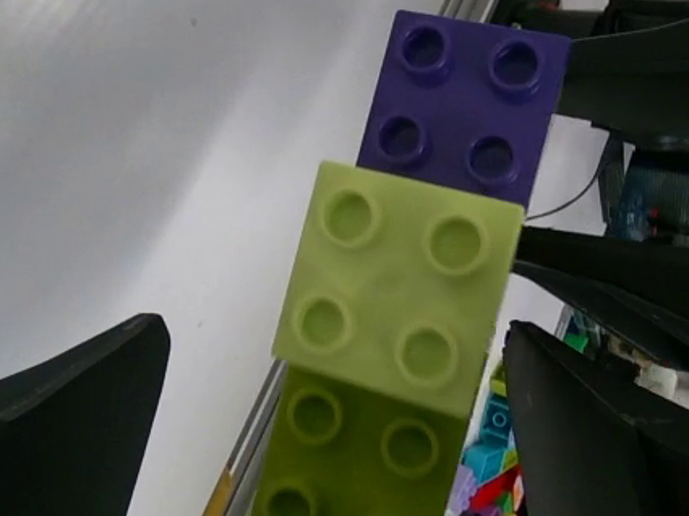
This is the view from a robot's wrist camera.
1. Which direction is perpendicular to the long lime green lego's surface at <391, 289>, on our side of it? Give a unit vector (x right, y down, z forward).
(-0.18, -0.02, -0.98)
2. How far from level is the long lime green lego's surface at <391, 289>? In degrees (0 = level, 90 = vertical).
69°
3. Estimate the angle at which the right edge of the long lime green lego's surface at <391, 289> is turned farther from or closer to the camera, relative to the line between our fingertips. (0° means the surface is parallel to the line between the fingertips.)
Closer by 9°
